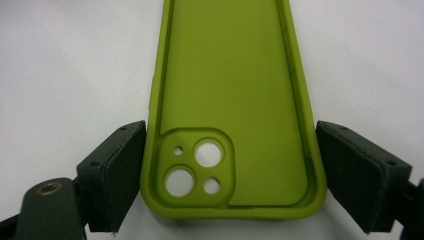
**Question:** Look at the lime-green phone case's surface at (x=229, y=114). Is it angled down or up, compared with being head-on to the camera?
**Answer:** up

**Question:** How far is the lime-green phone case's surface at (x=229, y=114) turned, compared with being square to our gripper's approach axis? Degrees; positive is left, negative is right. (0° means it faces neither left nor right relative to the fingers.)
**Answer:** 1

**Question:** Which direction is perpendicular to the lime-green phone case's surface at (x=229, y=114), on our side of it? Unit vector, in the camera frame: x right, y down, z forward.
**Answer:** (0.00, -0.39, -0.92)

